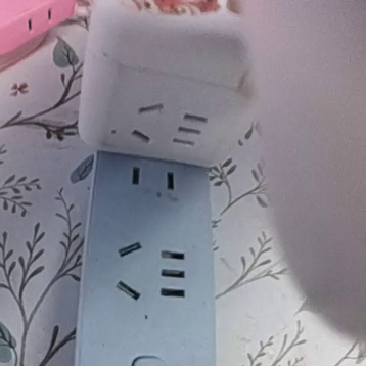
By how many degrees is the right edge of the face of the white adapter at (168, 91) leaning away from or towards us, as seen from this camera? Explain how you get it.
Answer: Normal (right, down, forward): x=0.04, y=0.85, z=-0.53
Result: Away by 2 degrees
